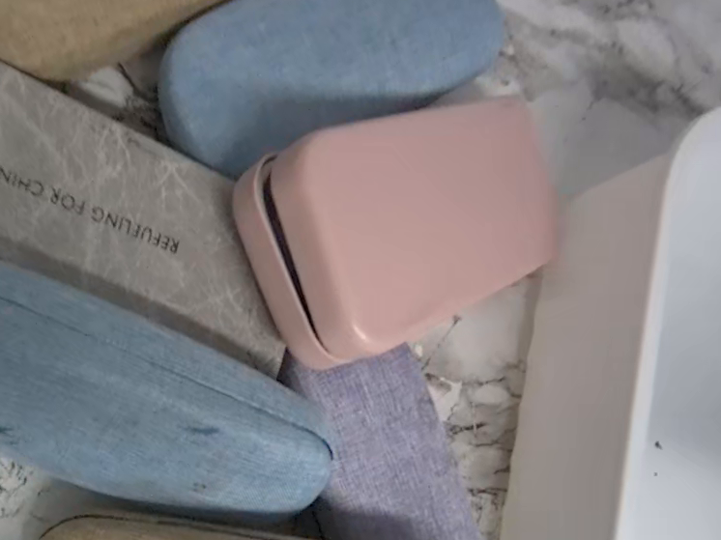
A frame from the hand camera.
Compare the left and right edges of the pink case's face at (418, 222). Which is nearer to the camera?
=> Left.
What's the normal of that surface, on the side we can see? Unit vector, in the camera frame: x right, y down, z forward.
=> (0.75, -0.31, -0.59)
